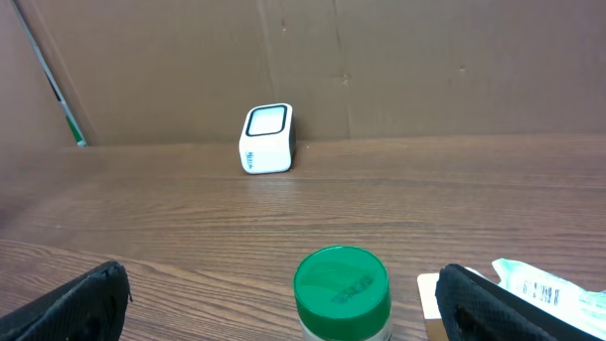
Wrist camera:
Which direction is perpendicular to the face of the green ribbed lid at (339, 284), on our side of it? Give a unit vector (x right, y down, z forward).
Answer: (-0.15, -0.86, -0.49)
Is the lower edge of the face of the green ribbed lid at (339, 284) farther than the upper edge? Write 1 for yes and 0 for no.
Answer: 0
